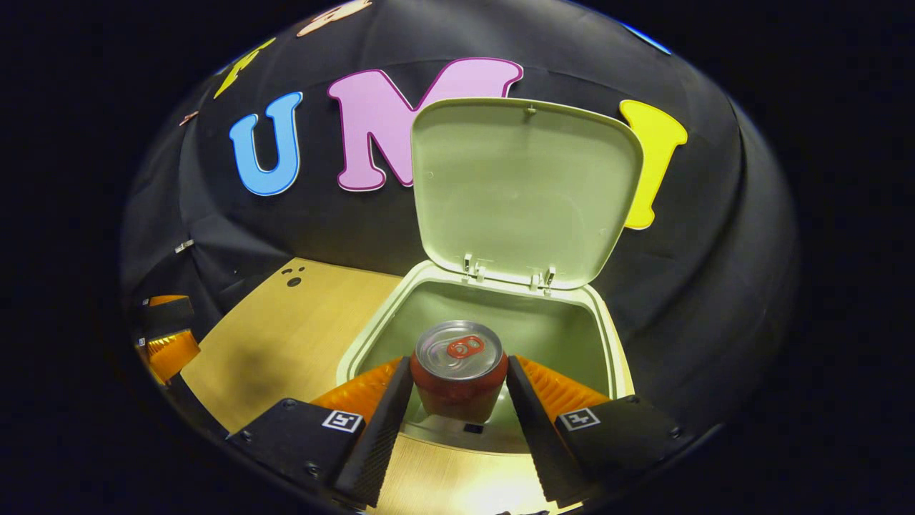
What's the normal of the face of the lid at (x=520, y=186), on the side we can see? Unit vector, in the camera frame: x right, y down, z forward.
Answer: [-0.32, 0.59, -0.74]
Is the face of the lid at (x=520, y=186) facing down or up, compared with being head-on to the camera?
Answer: down
